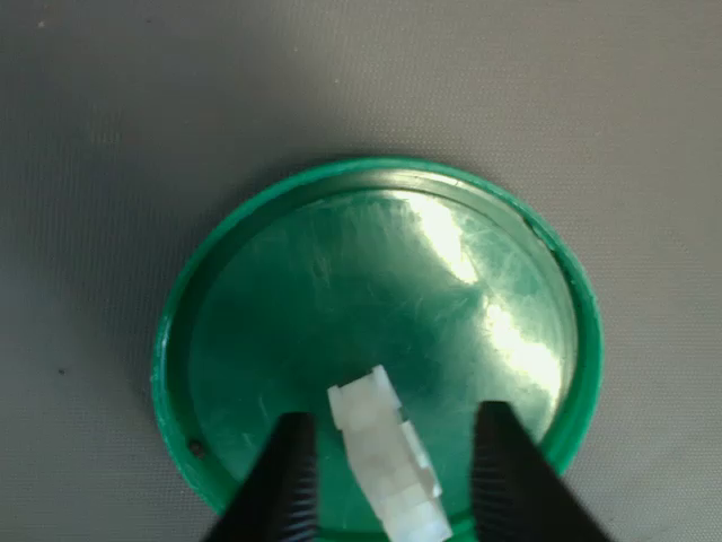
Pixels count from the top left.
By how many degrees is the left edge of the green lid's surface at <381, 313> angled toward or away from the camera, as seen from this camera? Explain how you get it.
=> Normal (right, down, forward): [0.08, 0.33, -0.94]
Result: 6 degrees toward
